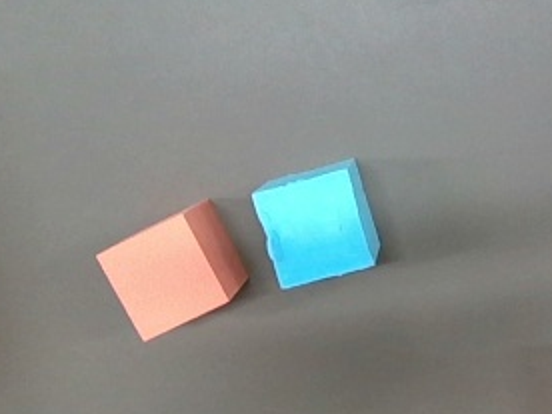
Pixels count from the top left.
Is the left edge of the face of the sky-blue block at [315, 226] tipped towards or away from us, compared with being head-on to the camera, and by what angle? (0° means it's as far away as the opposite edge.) 6° away
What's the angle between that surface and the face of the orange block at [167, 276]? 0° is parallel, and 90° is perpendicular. 2°
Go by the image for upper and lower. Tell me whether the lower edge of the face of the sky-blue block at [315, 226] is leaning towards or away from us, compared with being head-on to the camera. Away
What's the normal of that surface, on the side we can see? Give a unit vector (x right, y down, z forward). [-0.15, 0.20, -0.97]
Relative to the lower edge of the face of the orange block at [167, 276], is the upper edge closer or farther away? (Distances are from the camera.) Closer
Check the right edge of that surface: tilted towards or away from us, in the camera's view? Towards
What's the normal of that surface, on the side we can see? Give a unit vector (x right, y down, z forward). [-0.14, 0.17, -0.98]
